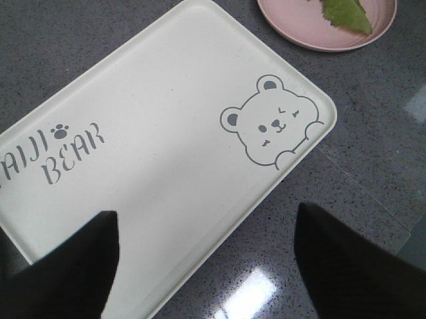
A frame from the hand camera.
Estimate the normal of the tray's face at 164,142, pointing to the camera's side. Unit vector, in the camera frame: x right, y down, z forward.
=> x=0.05, y=-0.30, z=-0.95
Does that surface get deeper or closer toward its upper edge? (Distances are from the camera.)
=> deeper
